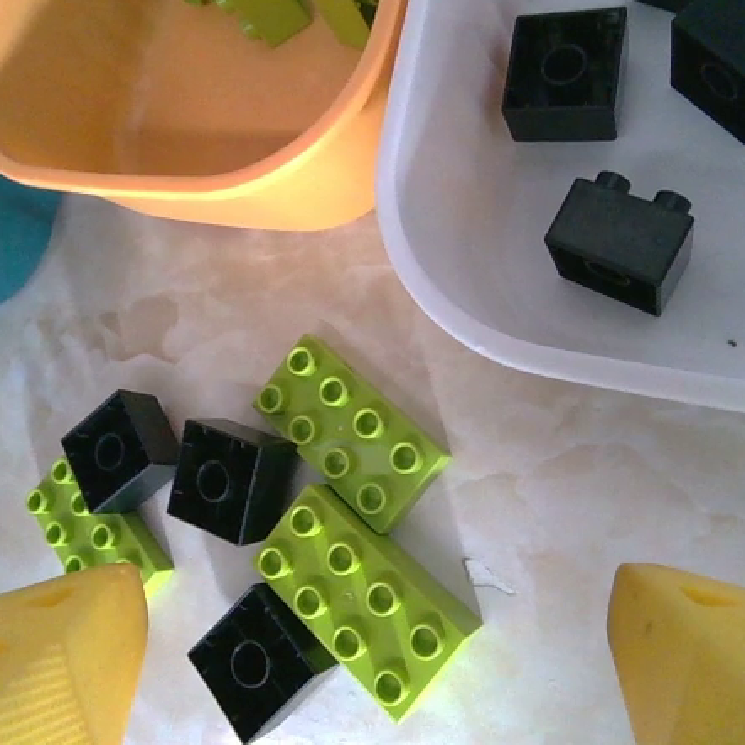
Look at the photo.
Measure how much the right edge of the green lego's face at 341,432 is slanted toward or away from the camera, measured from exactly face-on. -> toward by 25°
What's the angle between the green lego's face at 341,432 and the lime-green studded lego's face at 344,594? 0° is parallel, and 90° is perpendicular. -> 3°
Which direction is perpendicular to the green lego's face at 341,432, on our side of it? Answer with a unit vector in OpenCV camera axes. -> (-0.38, -0.18, -0.91)
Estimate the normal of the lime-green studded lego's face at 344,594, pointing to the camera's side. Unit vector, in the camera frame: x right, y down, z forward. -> (-0.35, -0.22, -0.91)
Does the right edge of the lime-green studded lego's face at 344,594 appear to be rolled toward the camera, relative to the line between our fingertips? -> yes
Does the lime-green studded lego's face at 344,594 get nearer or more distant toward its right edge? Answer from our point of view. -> nearer
